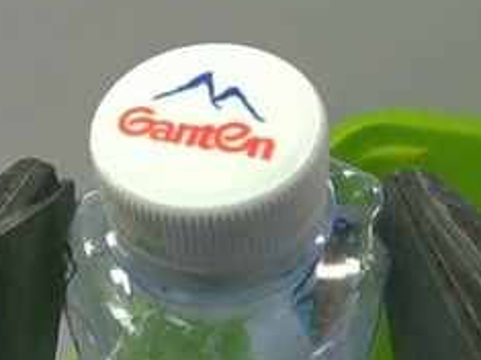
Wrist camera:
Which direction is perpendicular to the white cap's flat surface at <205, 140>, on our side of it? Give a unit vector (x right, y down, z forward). x=-0.11, y=-0.56, z=-0.82
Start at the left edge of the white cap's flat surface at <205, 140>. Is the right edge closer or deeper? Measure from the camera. Closer.
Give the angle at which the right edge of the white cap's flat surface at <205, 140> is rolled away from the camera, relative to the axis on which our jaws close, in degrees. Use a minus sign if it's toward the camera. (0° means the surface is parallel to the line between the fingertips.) -7
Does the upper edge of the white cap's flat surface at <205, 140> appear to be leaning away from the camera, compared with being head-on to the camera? Yes.
